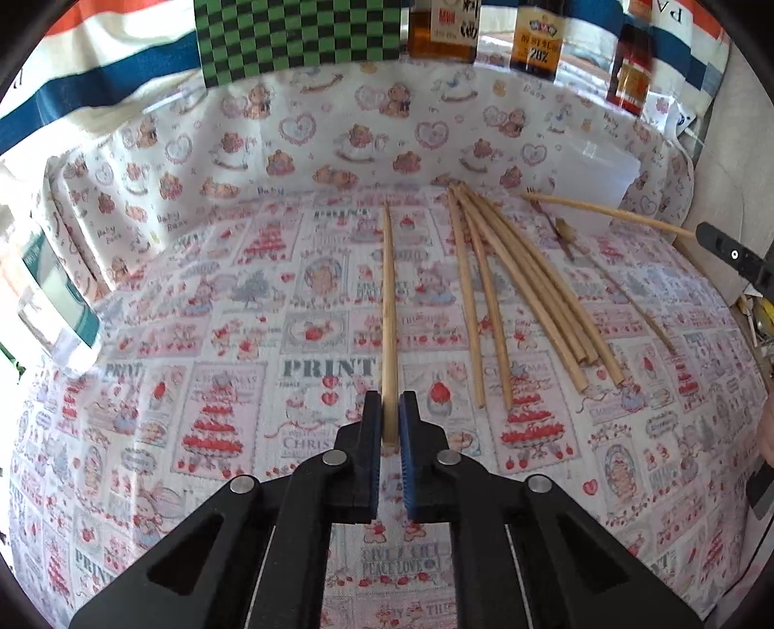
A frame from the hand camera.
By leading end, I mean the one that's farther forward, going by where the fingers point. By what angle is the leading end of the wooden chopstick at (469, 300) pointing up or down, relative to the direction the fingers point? 37 degrees up
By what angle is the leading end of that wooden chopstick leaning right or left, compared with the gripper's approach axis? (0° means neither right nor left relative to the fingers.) 6 degrees right
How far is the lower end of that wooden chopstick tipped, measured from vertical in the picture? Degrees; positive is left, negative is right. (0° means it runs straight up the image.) -8
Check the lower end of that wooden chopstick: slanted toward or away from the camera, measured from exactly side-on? toward
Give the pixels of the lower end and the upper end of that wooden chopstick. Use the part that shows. (479, 407) and (450, 193)
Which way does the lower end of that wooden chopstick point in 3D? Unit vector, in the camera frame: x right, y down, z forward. (-0.08, 0.77, -0.63)
